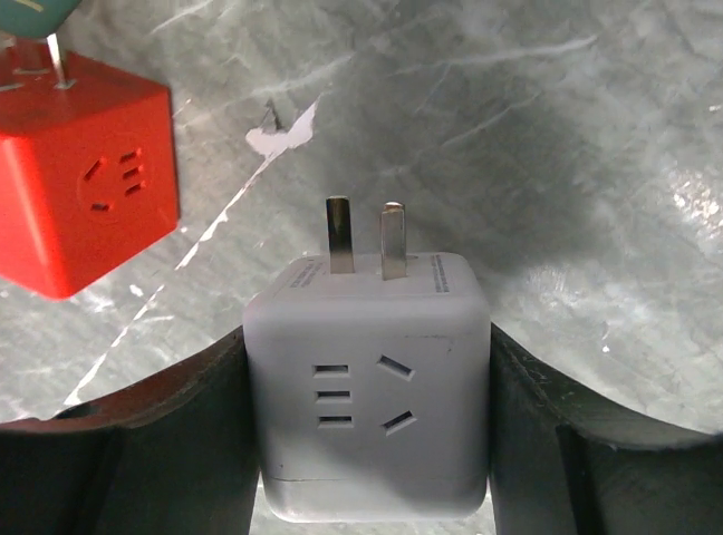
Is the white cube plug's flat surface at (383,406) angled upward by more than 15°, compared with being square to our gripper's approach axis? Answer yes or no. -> Yes
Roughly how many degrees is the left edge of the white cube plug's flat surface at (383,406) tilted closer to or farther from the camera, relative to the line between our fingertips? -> Farther by 2°
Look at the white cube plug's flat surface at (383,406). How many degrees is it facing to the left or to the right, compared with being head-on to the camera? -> Left by 4°
